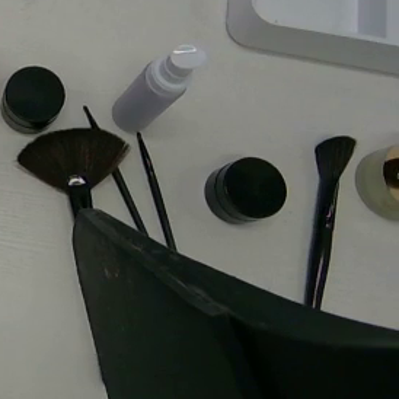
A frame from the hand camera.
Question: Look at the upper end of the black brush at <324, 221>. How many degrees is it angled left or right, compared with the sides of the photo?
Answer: 8° right

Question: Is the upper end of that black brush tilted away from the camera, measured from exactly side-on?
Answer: Yes

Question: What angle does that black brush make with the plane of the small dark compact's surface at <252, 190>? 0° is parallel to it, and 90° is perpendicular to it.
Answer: 3°

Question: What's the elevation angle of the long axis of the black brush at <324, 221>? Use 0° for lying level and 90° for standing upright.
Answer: 3°

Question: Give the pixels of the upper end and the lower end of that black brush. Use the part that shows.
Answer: <335, 135> and <312, 308>

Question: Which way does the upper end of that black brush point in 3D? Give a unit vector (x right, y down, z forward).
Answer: x=0.17, y=-0.97, z=0.20

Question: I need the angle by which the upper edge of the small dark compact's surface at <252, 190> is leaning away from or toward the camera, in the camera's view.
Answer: 12° away

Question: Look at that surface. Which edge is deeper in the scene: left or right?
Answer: Right

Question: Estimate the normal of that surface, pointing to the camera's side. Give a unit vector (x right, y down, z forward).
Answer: x=0.39, y=-0.17, z=-0.91

